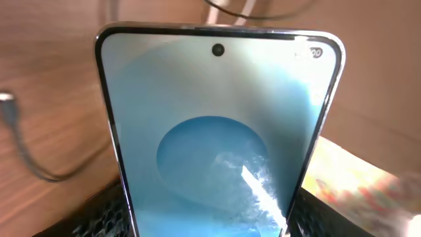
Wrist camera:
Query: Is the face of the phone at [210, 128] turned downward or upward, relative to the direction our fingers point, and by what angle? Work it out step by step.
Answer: Normal (right, down, forward): [-0.02, 0.42, -0.91]
Fingers: [0.01, -0.44, 0.90]
Result: Upward by 1 degree
